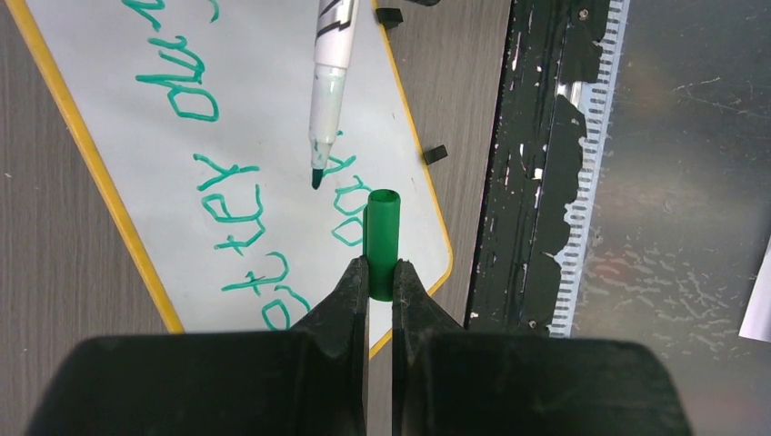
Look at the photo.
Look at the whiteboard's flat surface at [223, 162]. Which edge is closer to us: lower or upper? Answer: Lower
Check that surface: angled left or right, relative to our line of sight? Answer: Right
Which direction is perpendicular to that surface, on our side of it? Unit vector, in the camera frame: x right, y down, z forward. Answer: (0.77, -0.11, -0.63)
